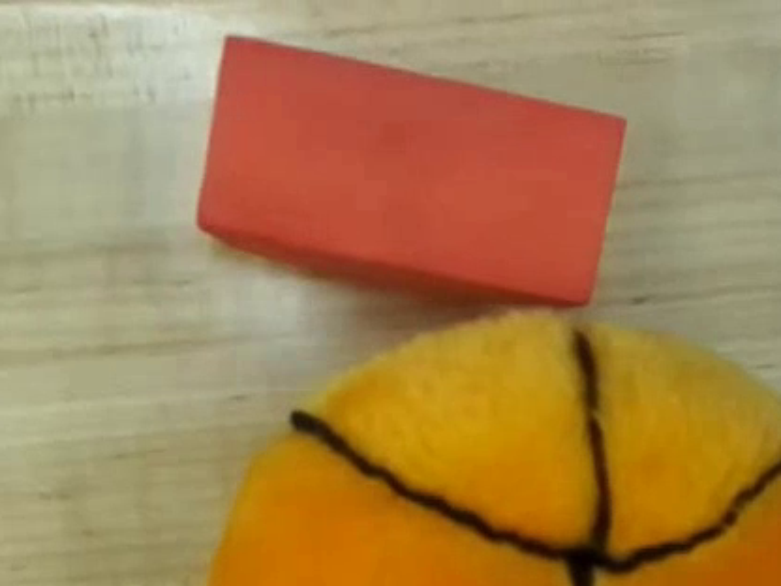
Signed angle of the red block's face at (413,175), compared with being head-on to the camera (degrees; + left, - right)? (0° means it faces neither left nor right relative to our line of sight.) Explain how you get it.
Normal (right, down, forward): (0.05, -0.07, -1.00)
Result: -4
